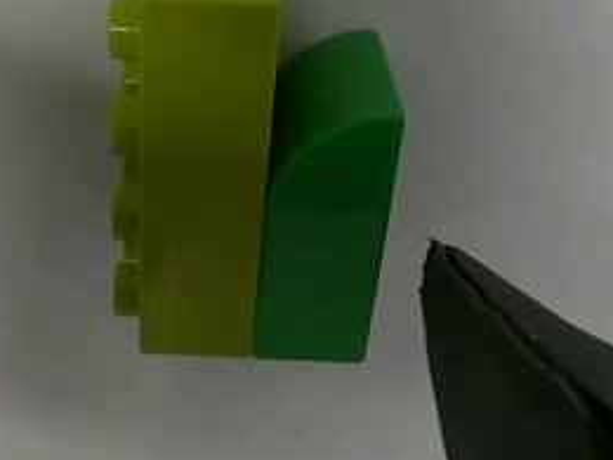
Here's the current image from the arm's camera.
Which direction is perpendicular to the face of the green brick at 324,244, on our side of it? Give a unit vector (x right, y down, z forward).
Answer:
[0.09, 0.57, -0.82]
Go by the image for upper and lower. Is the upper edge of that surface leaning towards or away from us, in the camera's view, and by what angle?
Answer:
Towards us by 36°.
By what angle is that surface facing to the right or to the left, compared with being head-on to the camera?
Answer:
To the right by 7°.
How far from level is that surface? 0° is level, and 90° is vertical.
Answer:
1°.
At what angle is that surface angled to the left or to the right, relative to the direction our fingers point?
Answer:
To the right by 2°.
